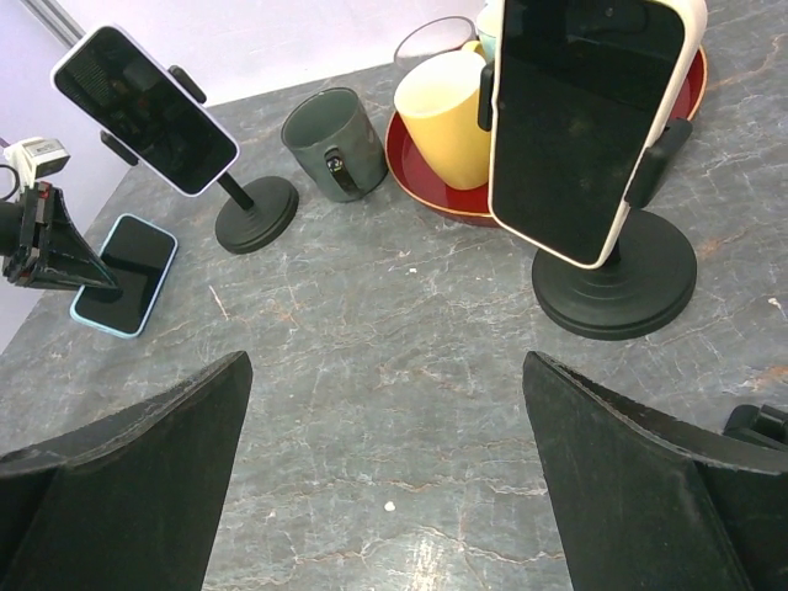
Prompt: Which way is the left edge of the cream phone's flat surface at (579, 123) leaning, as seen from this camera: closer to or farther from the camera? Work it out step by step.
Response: Normal (right, down, forward): (-0.64, 0.69, -0.33)
Result: Farther from the camera.

